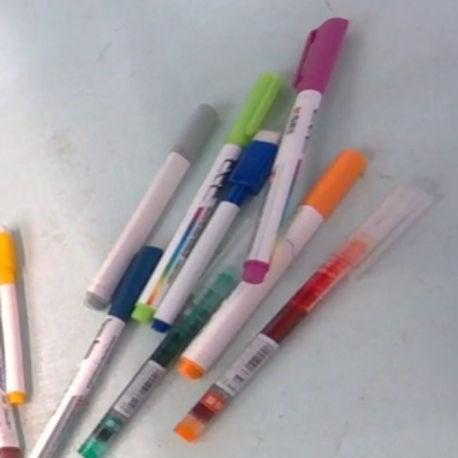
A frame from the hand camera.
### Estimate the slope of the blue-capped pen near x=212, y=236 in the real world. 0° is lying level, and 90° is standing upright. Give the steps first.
Ends: upper x=273, y=131; lower x=157, y=330
Axis, lower to upper (right, down, forward): [0.42, -0.86, 0.30]
Up: [-0.18, -0.44, -0.88]
Result: 2°

